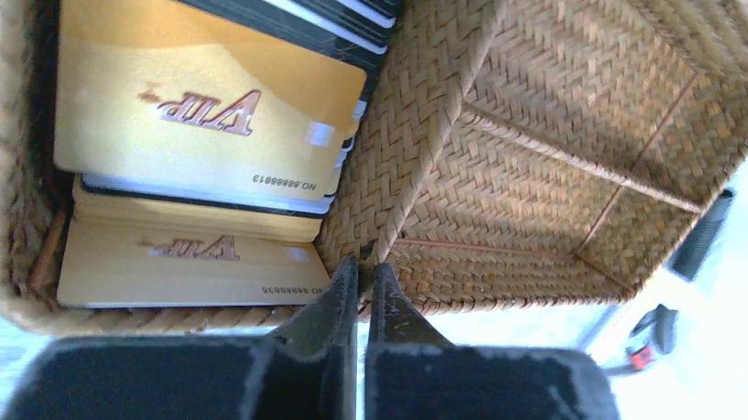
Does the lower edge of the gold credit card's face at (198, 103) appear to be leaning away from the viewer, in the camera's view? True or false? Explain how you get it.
Normal (right, down, forward): [0.41, 0.49, -0.77]
Result: True
